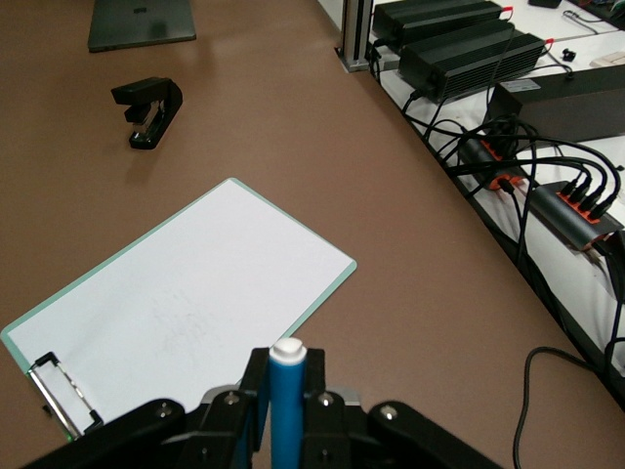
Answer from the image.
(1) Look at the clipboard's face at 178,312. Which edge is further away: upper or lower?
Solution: The upper edge
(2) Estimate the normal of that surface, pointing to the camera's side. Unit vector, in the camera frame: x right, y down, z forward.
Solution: x=0.01, y=-0.64, z=-0.77
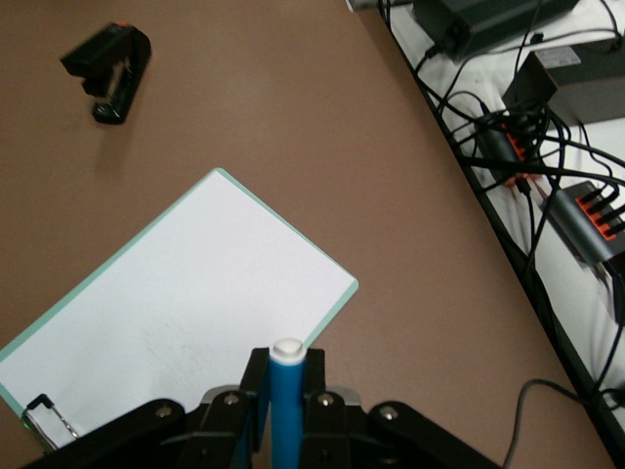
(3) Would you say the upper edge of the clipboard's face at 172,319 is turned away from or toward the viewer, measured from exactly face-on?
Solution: Away from the viewer
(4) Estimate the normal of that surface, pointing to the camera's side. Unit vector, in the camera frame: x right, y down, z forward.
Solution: x=0.05, y=-0.41, z=-0.91
